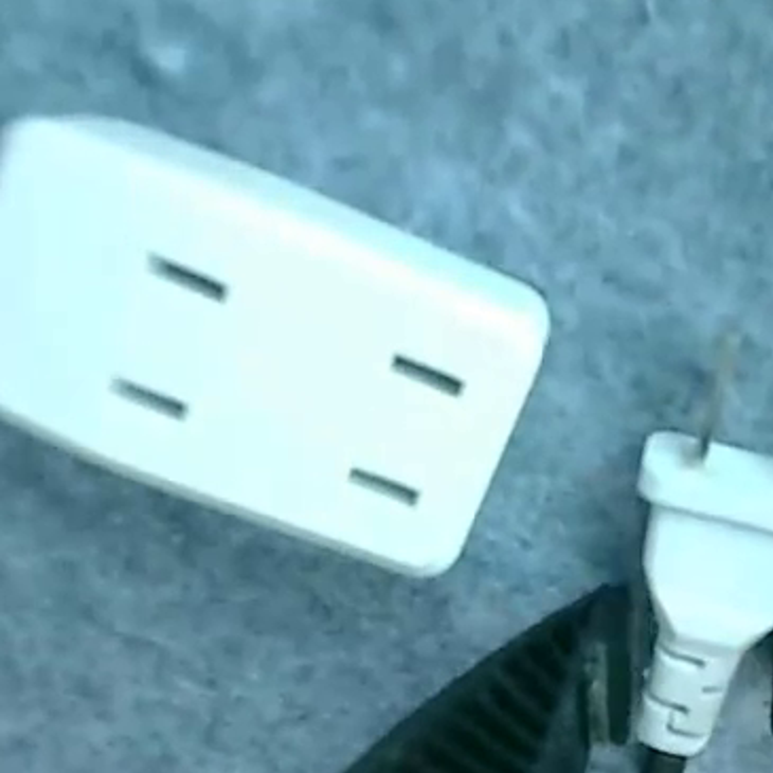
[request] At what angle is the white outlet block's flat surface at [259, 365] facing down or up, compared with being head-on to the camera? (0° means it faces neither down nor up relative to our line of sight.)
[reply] 16° down.
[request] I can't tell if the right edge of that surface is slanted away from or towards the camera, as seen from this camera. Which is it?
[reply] Towards.
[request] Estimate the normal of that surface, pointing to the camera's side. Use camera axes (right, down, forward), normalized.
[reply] x=-0.24, y=0.28, z=-0.93
